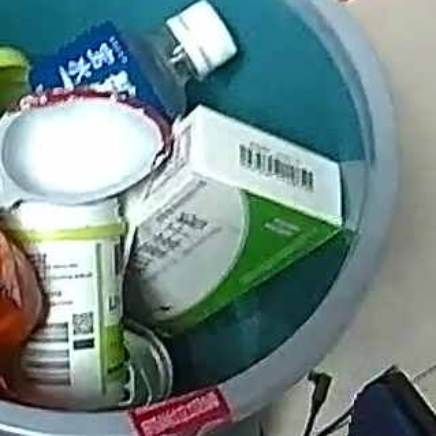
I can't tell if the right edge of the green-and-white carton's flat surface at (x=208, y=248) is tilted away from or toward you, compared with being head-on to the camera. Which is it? toward
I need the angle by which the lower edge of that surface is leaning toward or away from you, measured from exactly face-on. 61° away
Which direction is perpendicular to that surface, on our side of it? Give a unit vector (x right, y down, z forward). x=-0.07, y=0.85, z=-0.52
